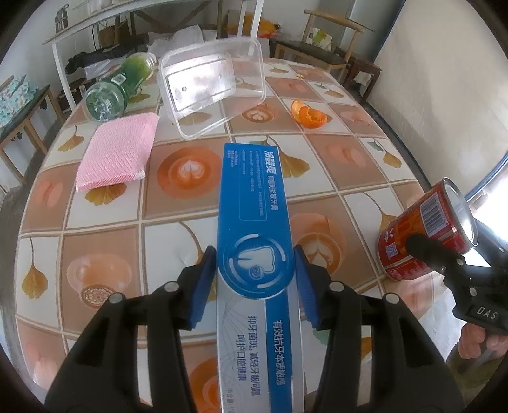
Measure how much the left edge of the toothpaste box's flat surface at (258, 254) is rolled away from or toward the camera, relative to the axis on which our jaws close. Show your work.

Normal (right, down, forward): (0.12, -0.51, -0.85)
Line between the fingertips: (1.00, 0.01, 0.01)
Result: 7° toward the camera

